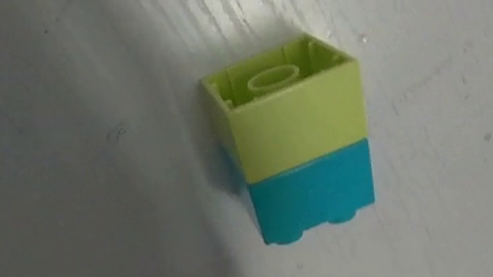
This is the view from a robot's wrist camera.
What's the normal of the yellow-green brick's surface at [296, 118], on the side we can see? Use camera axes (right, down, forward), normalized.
x=0.27, y=0.31, z=-0.91
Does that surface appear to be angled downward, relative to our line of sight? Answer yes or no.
Yes
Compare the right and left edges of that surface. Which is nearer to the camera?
Left
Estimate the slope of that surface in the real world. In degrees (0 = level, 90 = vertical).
0°
